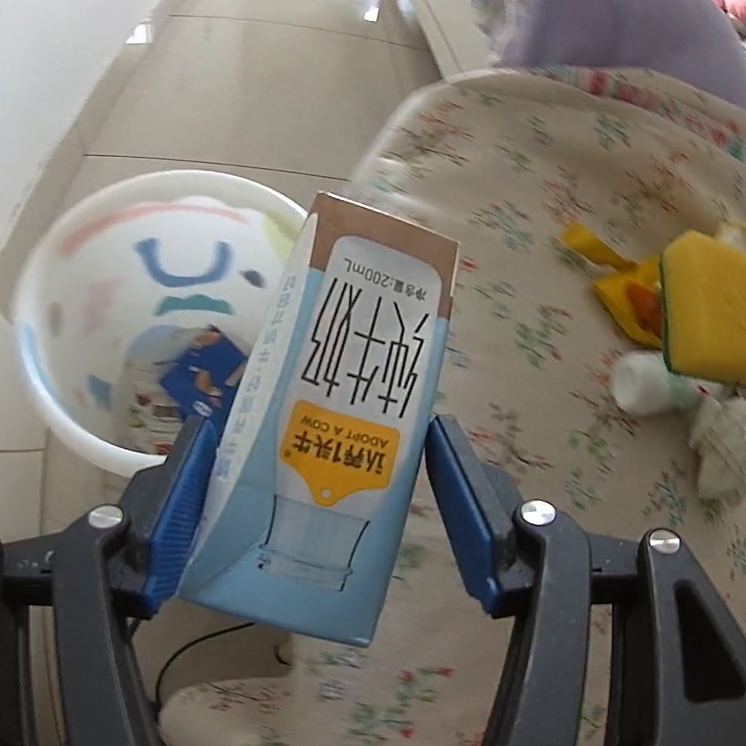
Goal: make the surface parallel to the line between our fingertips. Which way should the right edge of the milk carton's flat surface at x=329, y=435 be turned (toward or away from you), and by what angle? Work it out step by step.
Normal (right, down, forward): (0.31, -0.29, -0.90)
Line between the fingertips: (0.99, 0.00, 0.13)
Result: turn it toward me by 11 degrees

